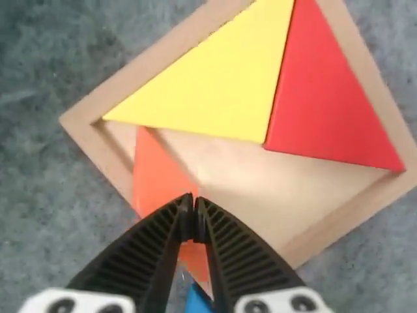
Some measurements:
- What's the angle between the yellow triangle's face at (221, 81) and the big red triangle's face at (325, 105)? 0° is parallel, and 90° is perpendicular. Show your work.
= Normal (right, down, forward): [0.11, 0.25, -0.96]
Other normal: [0.12, 0.22, -0.97]
Result: 2°.
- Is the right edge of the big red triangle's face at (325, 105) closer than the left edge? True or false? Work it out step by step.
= Normal (right, down, forward): [0.12, 0.22, -0.97]
Result: False.
